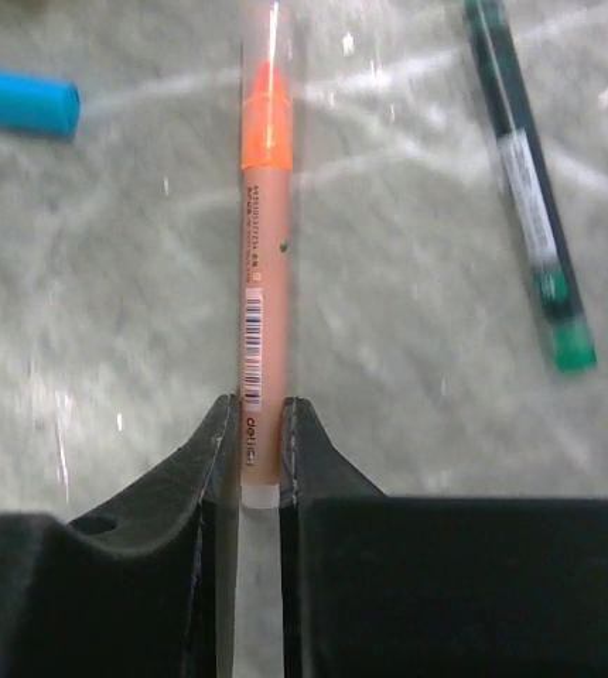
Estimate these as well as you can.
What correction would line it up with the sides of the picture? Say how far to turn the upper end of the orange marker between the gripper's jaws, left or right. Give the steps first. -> Ends: upper [268, 1]; lower [260, 507]
Result: Turn it 1 degree left
